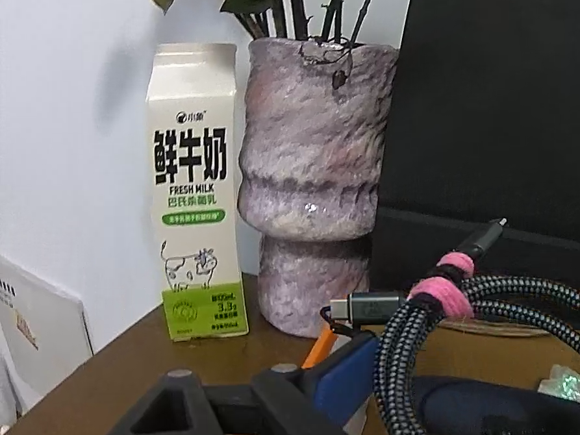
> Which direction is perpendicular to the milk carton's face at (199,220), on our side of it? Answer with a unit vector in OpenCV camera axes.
[0.15, 0.31, -0.94]
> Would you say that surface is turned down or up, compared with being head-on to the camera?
down
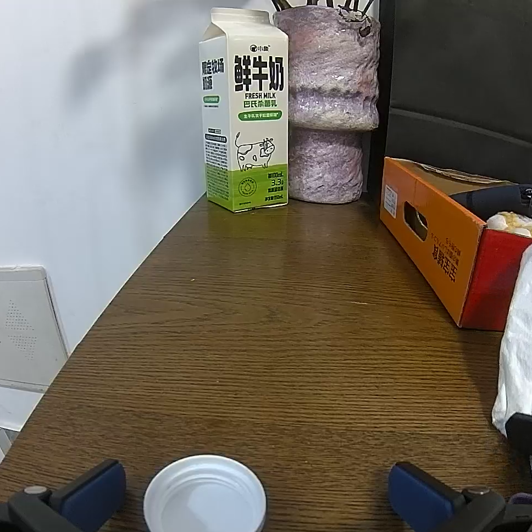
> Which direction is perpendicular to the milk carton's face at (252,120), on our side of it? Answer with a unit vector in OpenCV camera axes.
[0.50, 0.36, -0.79]
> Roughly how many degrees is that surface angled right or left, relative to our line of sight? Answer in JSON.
{"direction": "right", "degrees": 28}
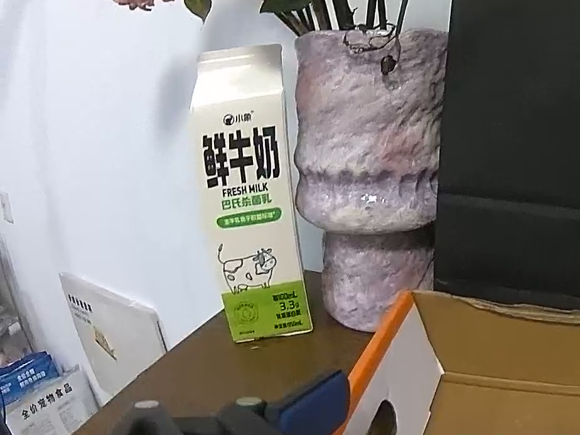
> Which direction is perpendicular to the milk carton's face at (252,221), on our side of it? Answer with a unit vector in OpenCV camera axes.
[0.00, 0.30, -0.95]
